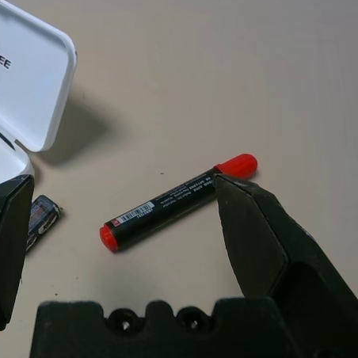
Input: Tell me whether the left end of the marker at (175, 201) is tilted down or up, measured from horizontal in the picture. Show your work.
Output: Ends: left (103, 243); right (253, 155)
Result: Down.
